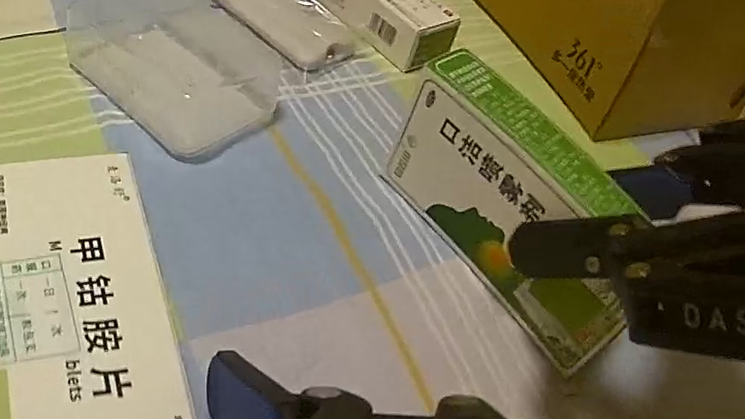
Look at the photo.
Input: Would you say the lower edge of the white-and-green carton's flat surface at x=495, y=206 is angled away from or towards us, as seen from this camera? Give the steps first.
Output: Normal (right, down, forward): [-0.63, 0.35, -0.69]
Result: Away from us
